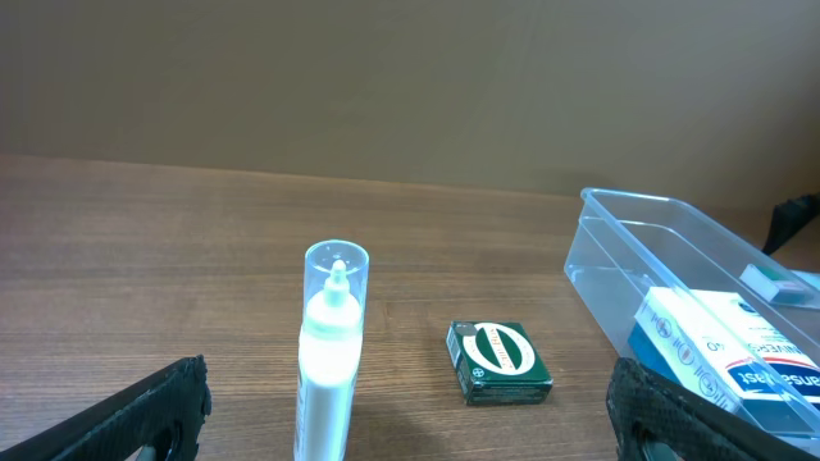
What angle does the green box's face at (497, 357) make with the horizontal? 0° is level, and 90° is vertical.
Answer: 0°.
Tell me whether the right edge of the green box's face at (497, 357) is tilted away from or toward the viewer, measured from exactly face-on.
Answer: Away from the viewer.
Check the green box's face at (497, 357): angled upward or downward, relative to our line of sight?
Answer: Upward.
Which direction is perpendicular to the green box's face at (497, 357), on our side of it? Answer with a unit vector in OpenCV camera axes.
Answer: [0.16, -0.86, -0.49]
